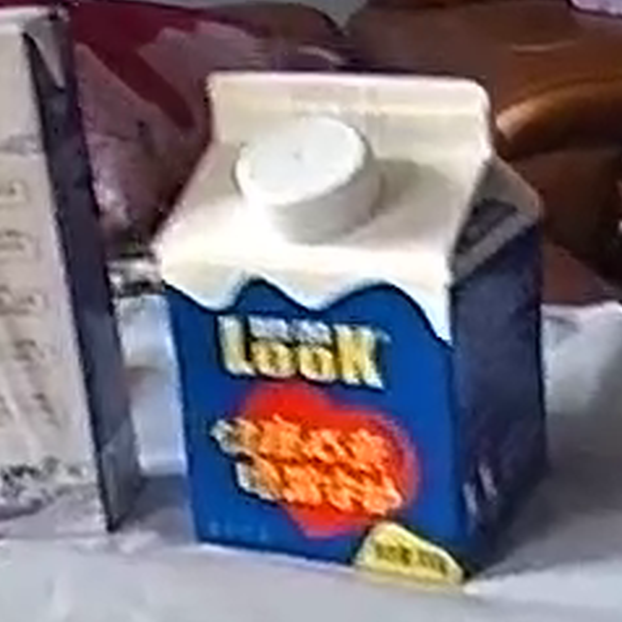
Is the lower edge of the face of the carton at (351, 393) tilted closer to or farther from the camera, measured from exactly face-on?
farther
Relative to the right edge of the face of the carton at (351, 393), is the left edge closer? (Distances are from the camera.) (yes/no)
no
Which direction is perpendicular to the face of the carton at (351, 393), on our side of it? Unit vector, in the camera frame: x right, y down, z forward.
x=-0.41, y=0.28, z=-0.87
